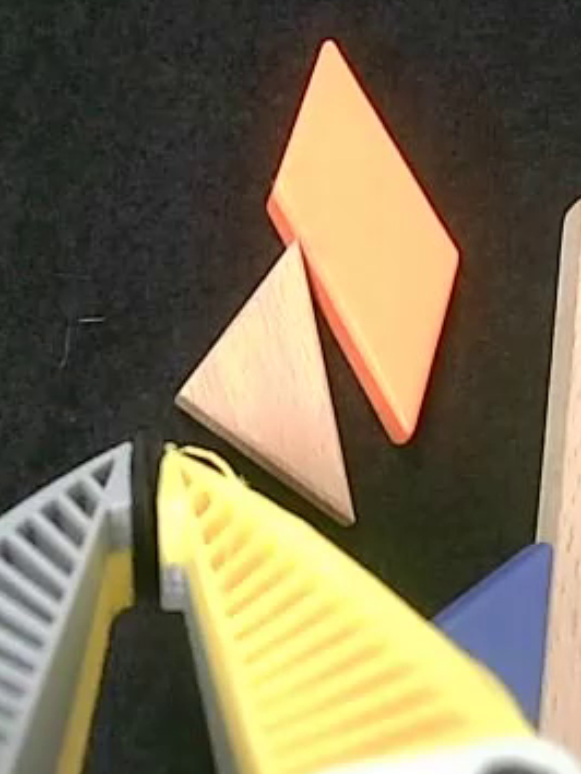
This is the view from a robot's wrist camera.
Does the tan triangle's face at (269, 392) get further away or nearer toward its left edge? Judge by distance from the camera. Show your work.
Normal (right, down, forward): (0.23, -0.22, -0.95)
Result: nearer
